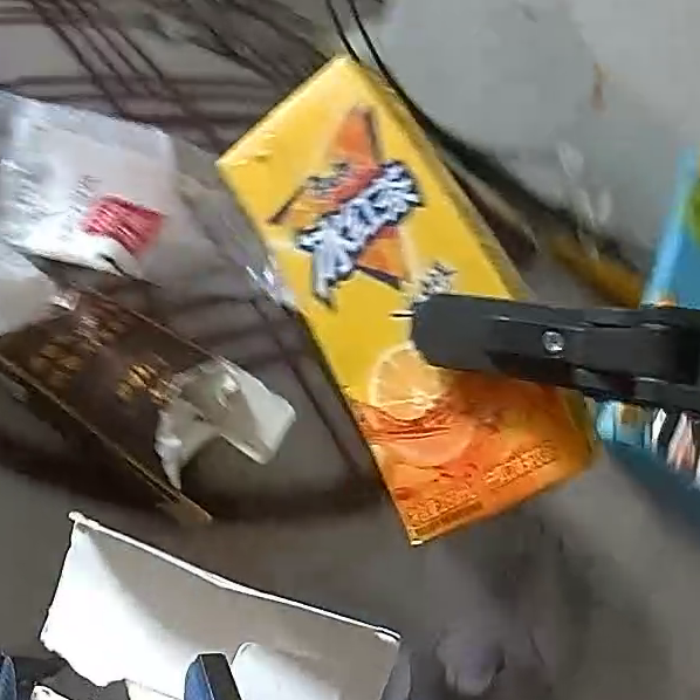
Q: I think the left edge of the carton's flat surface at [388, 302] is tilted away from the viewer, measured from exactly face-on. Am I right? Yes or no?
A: yes
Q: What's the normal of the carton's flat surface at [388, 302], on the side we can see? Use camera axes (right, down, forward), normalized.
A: [-0.40, 0.01, -0.92]
